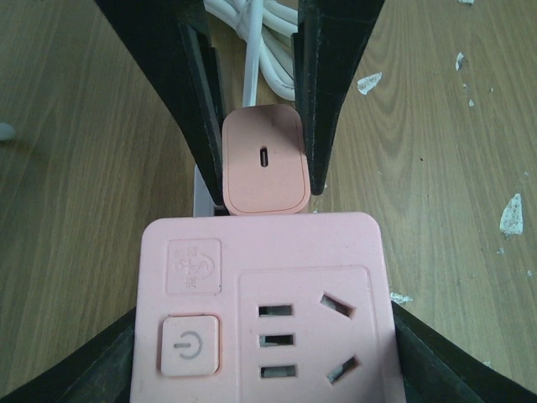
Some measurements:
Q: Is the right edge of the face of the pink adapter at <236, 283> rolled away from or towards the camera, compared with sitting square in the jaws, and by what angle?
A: 2 deg away
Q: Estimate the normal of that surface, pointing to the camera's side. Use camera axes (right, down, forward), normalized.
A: x=0.03, y=-0.35, z=-0.94
